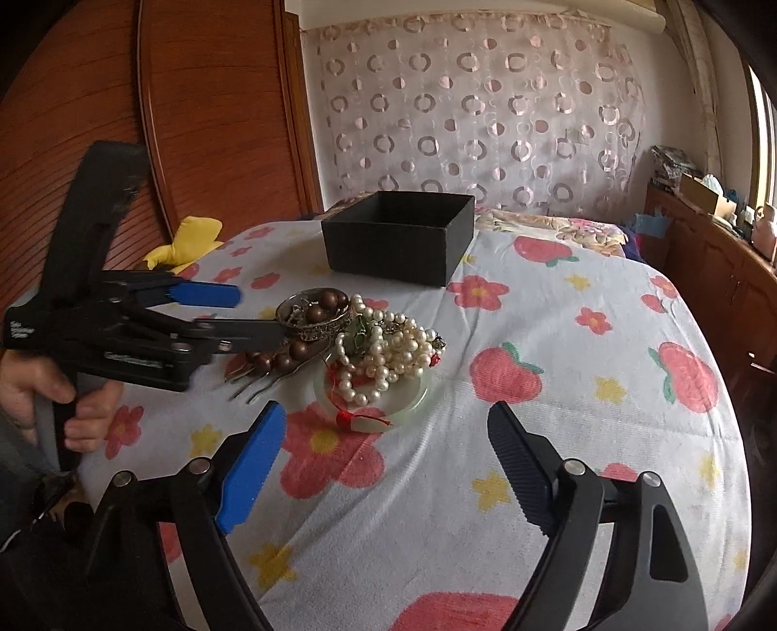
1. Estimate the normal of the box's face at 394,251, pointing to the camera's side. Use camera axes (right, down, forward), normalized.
x=-0.43, y=0.57, z=-0.70
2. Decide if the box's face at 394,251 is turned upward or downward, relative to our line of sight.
Down
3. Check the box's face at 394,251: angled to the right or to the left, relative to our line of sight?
Left
